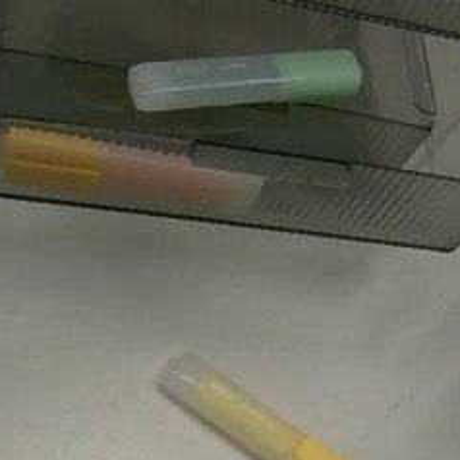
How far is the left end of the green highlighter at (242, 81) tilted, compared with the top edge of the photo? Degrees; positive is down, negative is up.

5

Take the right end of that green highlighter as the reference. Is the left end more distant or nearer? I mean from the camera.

Nearer.

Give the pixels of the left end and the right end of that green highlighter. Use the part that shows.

(128, 90) and (363, 71)

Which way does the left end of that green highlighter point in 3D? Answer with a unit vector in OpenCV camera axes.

x=-0.92, y=0.09, z=-0.38

